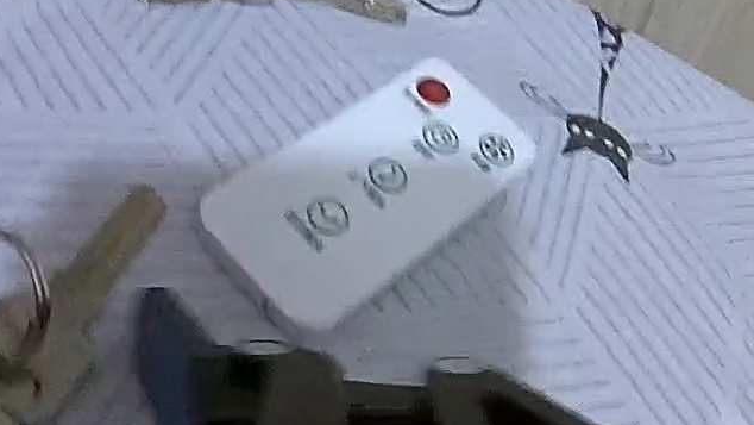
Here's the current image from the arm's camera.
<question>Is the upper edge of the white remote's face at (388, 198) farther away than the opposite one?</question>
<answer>Yep.</answer>
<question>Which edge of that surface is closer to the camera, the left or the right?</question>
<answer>Left.</answer>
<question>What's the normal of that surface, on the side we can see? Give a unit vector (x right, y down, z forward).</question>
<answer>x=0.35, y=-0.54, z=-0.77</answer>
